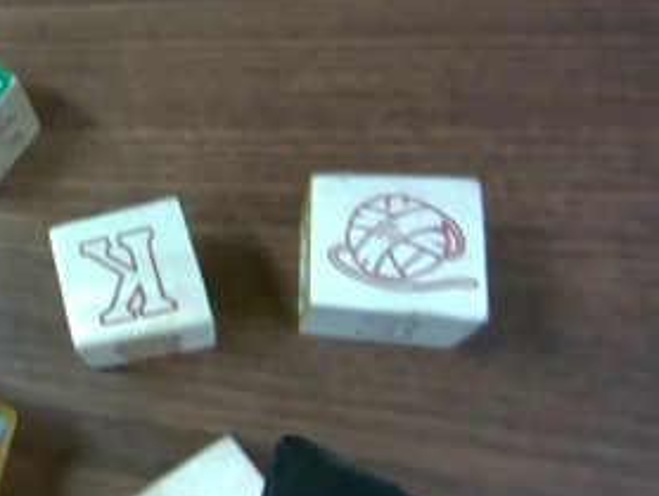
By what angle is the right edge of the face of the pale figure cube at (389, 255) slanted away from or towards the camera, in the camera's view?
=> away by 9 degrees
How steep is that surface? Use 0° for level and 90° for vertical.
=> 1 degree
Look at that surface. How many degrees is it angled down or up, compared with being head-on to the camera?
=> up by 16 degrees
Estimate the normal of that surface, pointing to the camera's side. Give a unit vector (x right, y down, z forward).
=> (0.10, -0.28, -0.95)
